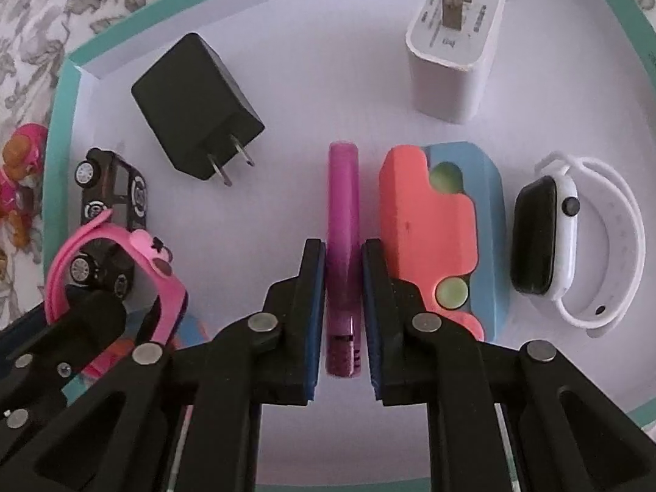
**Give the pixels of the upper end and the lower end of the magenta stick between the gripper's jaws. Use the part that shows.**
(345, 141) and (342, 377)

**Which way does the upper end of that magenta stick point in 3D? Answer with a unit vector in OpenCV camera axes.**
(0.02, -1.00, 0.07)

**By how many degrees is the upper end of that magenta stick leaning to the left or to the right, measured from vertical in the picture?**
1 deg to the right

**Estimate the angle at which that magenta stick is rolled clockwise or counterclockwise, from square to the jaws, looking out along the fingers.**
1 deg clockwise

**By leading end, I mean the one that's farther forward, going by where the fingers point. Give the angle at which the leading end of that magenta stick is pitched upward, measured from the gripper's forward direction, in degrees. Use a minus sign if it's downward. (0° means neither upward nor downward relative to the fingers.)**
57

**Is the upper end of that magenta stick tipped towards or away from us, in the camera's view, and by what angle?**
2 deg away from us

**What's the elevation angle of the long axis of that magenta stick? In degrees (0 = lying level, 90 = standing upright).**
0 deg

